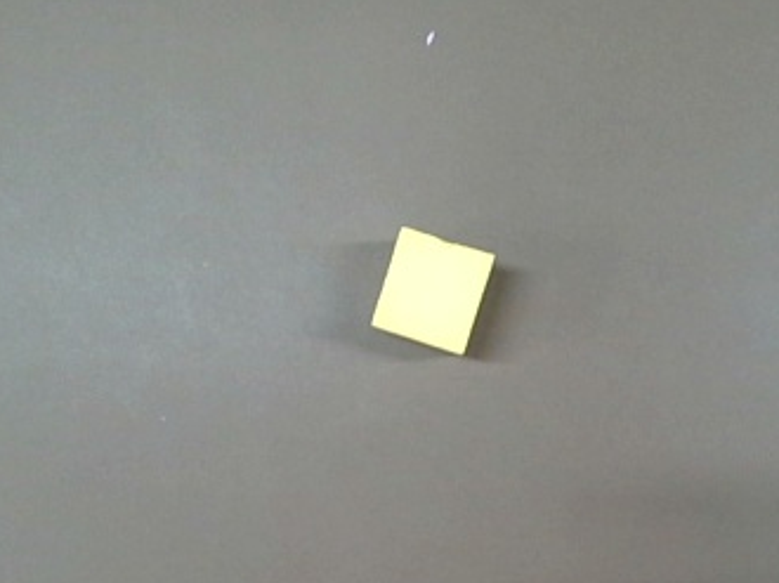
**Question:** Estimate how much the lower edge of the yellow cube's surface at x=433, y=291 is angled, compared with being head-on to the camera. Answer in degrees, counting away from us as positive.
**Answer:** -5

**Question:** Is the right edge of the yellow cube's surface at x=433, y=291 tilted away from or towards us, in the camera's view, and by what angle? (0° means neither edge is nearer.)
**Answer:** towards by 1°

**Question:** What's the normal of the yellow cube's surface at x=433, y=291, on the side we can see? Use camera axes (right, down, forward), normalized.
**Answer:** x=-0.06, y=-0.08, z=-1.00

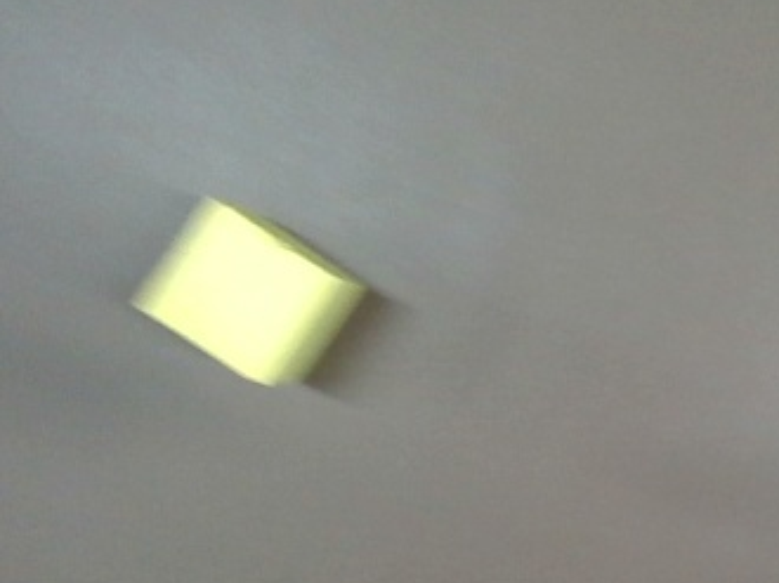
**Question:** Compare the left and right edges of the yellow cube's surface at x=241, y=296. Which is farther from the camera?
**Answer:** left

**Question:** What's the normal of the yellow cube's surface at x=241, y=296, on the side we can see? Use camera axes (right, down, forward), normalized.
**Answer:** x=-0.16, y=-0.03, z=-0.99

